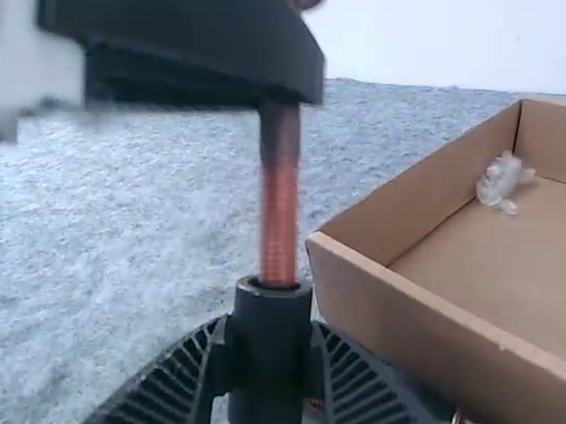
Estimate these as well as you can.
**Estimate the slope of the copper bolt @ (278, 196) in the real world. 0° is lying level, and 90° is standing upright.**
72 degrees

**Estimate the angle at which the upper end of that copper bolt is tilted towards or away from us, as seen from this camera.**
towards by 12 degrees

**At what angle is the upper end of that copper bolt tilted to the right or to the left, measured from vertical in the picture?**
right by 1 degree

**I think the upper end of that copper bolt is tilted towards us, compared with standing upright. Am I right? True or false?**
false

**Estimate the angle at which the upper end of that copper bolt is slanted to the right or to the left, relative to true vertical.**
right by 11 degrees

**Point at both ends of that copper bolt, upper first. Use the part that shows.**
(280, 103) and (276, 287)

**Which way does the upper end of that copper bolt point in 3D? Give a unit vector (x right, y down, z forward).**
[0.03, -0.97, -0.23]

